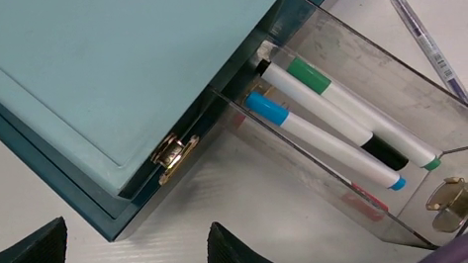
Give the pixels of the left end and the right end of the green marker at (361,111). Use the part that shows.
(290,63) and (440,164)
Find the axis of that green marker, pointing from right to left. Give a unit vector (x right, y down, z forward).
[-0.81, -0.58, 0.02]
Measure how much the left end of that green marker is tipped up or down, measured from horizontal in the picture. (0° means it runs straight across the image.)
34° up
